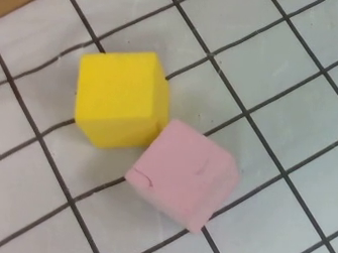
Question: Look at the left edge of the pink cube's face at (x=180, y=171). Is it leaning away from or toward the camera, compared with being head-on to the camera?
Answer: away from the camera

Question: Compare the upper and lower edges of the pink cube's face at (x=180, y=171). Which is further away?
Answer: the upper edge

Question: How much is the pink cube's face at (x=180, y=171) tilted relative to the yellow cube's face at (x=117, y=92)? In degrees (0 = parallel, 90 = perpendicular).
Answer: 1°

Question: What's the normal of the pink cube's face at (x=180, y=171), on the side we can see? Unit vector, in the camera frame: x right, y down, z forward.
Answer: x=-0.19, y=-0.35, z=-0.92

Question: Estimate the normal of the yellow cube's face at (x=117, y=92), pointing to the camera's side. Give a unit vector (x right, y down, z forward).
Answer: x=-0.20, y=-0.36, z=-0.91

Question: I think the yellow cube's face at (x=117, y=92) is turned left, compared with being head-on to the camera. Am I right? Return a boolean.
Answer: true

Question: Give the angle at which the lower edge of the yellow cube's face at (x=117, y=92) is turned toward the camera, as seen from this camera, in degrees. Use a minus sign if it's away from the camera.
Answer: 25

